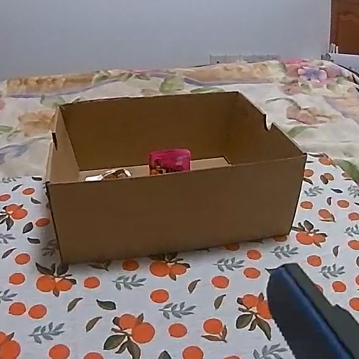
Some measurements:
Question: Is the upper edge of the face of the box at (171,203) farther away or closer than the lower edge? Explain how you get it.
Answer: Normal (right, down, forward): [0.24, 0.56, -0.80]
Result: closer

